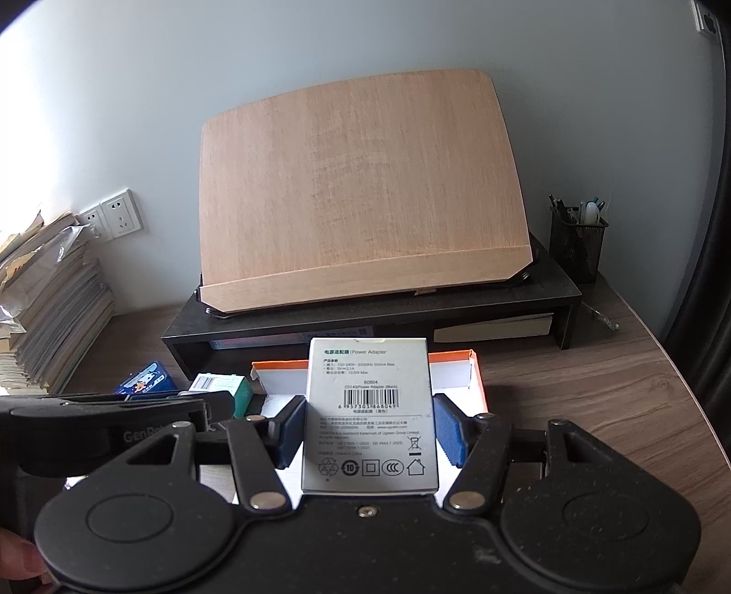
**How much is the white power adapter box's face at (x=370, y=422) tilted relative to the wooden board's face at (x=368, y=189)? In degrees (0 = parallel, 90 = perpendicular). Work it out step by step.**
Normal (right, down, forward): [-0.01, -0.61, -0.79]
Other normal: [-0.12, 0.00, -0.99]
Result: 38 degrees

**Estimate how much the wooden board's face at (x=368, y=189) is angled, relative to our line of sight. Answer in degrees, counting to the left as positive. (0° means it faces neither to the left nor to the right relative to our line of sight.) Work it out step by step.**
Normal (right, down, forward): [-0.12, 0.00, -0.99]
Result: 7

